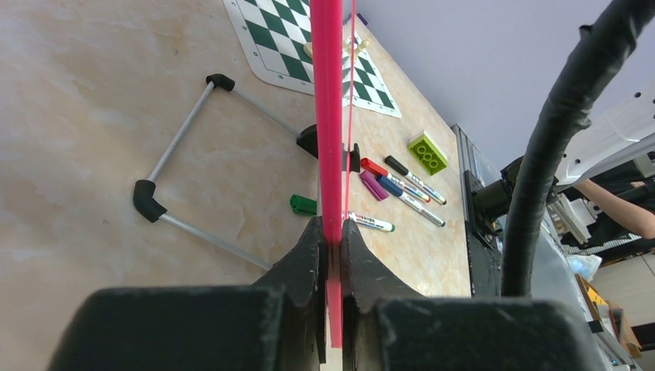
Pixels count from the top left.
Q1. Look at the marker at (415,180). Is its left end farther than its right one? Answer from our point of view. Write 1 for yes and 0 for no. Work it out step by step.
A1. Ends: left (386,157); right (445,203)
Axis, right to left (right, down, forward): [-0.74, -0.46, -0.50]
Result: 0

